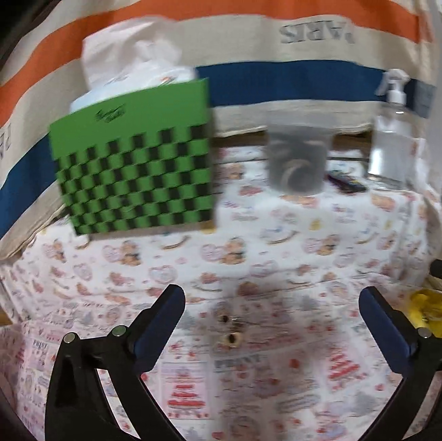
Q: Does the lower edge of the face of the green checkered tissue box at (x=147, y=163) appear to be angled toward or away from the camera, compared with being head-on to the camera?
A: Away from the camera.
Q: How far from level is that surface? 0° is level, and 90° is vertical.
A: 86°.
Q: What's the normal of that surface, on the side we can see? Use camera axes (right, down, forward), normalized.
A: x=0.04, y=0.49, z=-0.87
